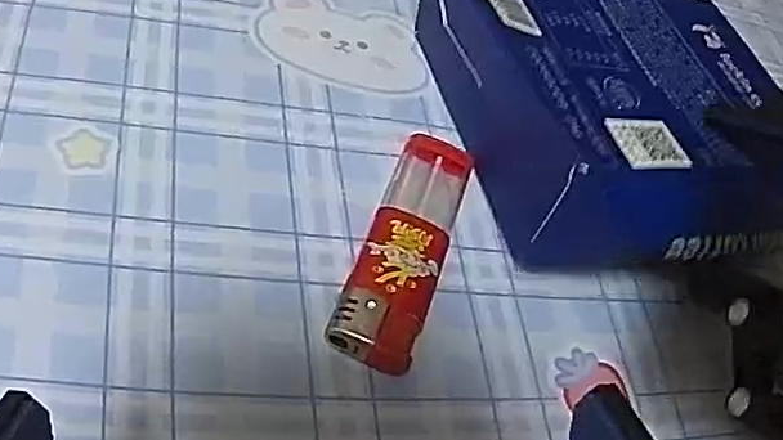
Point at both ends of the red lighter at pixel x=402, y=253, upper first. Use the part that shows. x=442, y=140 and x=361, y=365
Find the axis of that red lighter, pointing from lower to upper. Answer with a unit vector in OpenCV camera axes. x=0.26, y=-0.66, z=0.71
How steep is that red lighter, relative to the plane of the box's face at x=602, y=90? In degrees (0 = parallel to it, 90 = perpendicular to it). 3 degrees
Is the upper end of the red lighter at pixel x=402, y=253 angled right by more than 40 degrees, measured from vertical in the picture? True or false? false
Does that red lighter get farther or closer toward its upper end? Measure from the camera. farther
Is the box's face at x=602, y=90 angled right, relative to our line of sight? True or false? true
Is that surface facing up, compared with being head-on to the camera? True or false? true
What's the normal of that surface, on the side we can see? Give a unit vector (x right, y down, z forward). x=0.36, y=-0.57, z=-0.74
